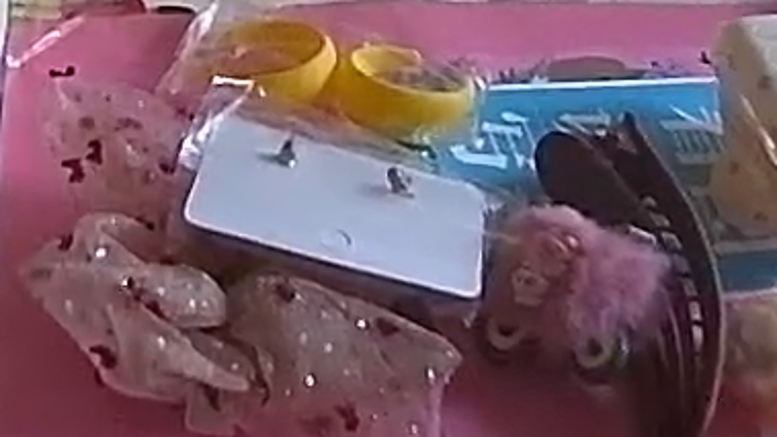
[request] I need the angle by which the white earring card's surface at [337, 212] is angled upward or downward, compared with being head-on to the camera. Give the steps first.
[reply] Normal (right, down, forward): [0.25, -0.72, -0.64]
Result: Up by 48°
